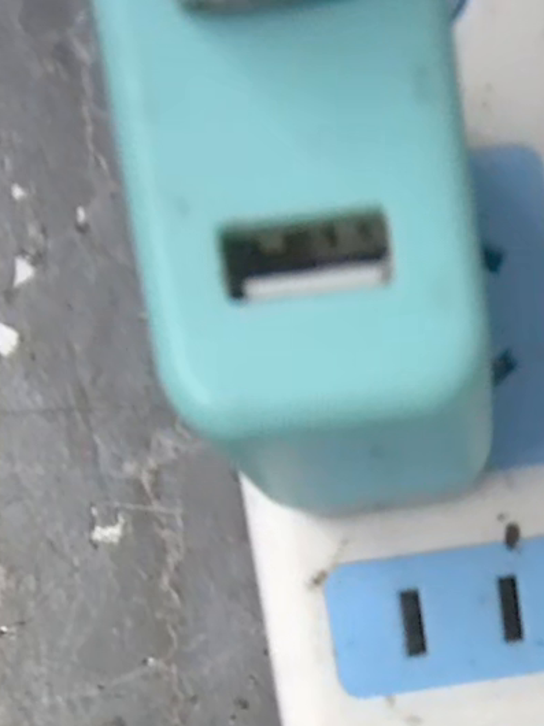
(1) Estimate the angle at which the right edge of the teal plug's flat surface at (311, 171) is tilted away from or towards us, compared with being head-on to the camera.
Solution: Towards us by 8°
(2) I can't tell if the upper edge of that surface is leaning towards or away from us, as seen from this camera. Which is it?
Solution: Away from us
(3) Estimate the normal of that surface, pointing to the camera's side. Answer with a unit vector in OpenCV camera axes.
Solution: x=-0.19, y=-0.19, z=-0.96
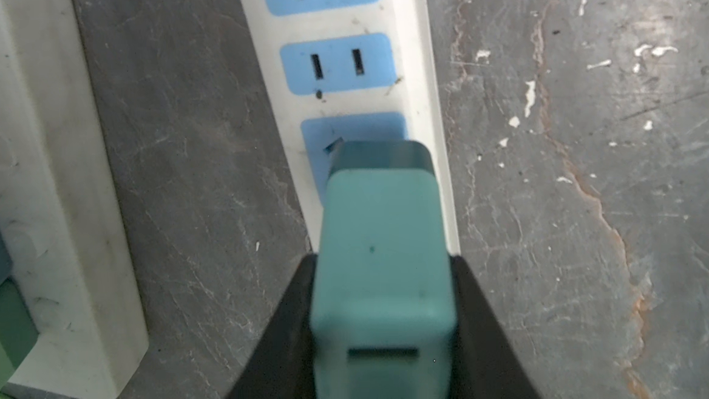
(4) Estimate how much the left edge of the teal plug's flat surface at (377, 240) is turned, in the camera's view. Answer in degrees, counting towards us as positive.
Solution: -5
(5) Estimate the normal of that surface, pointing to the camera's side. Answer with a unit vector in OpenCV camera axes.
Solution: x=-0.10, y=-0.67, z=-0.74
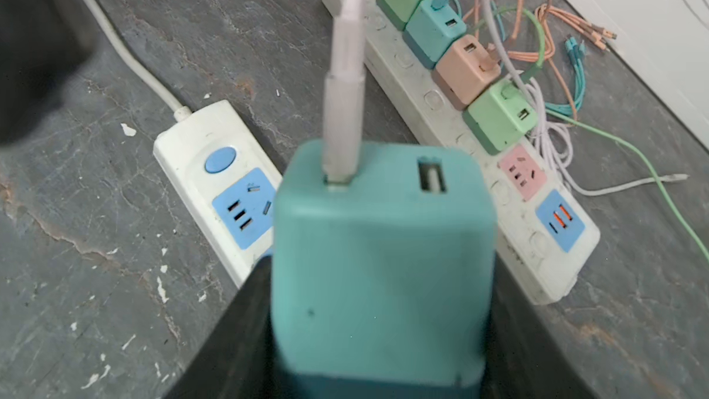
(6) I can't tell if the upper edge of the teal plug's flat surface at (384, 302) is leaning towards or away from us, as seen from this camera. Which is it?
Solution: Towards us
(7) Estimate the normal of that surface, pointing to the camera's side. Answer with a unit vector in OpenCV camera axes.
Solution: x=-0.07, y=0.50, z=-0.86
